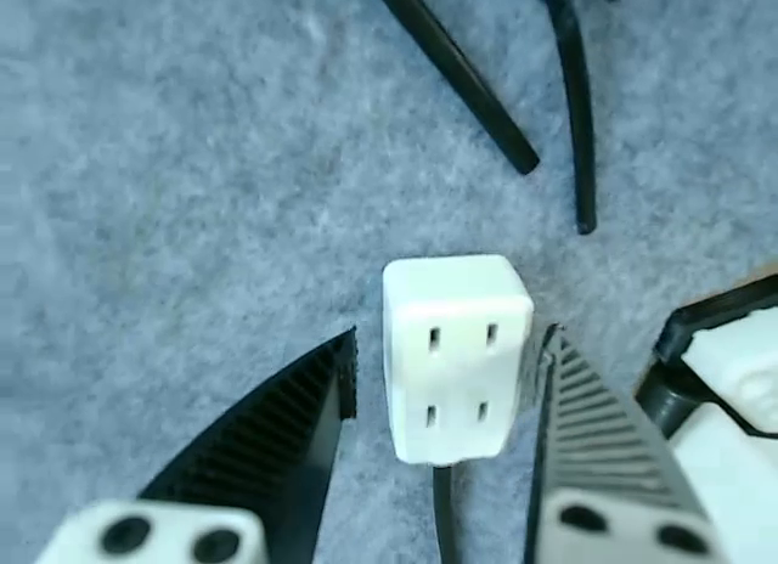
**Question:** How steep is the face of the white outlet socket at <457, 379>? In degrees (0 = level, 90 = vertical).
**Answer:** 2 degrees

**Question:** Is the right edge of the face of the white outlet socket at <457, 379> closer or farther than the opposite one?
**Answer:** Farther

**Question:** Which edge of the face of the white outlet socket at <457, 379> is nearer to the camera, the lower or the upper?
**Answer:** Upper

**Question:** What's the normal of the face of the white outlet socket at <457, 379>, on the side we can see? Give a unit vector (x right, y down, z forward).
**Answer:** [0.11, 0.53, -0.84]

